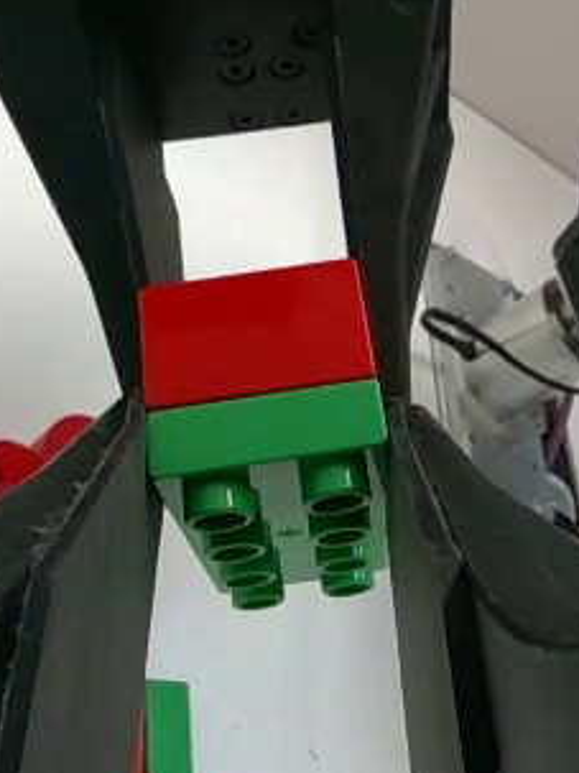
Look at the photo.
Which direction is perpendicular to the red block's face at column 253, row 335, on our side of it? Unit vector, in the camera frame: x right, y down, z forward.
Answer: (-0.09, -0.44, -0.90)
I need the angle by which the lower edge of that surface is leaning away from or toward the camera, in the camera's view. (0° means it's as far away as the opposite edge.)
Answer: Toward the camera by 29 degrees.
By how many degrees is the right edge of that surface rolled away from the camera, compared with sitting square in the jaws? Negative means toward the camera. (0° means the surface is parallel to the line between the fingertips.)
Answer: -3
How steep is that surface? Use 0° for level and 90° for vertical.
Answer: 44 degrees.
